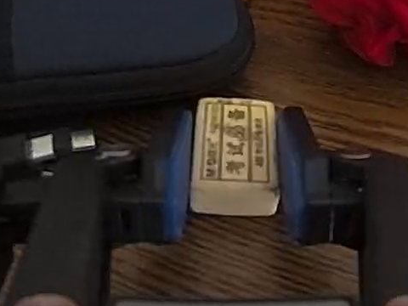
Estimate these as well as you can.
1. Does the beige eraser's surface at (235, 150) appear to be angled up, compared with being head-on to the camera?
Yes
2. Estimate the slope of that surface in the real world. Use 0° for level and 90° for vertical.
7°
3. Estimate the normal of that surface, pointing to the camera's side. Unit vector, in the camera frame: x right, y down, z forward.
(-0.03, -0.53, -0.85)
